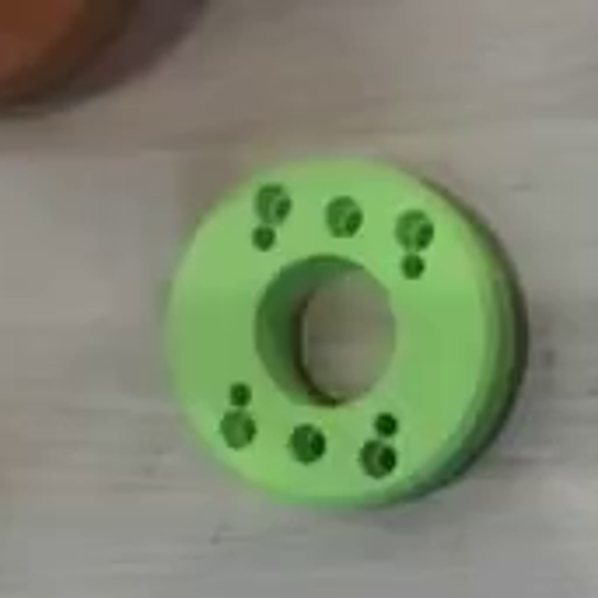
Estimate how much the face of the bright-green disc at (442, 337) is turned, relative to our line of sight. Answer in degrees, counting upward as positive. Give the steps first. Normal (right, down, forward): [-0.46, -0.15, -0.88]
Result: 8
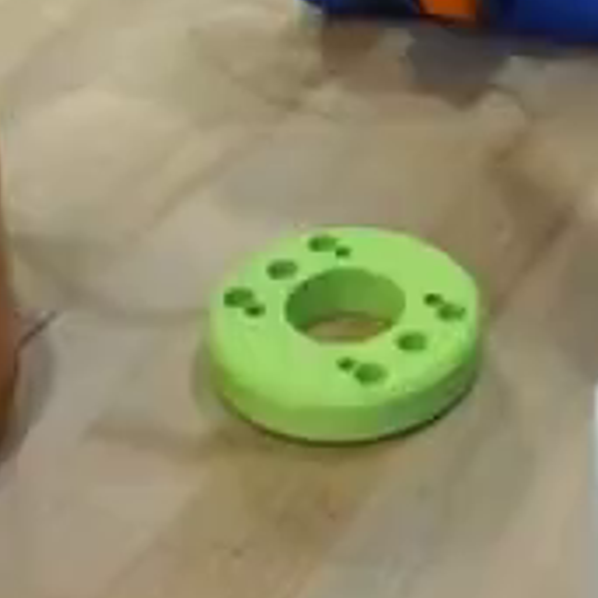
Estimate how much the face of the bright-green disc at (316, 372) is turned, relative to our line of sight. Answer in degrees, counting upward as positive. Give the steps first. Normal (right, down, forward): [-0.08, -0.77, -0.64]
Result: 47
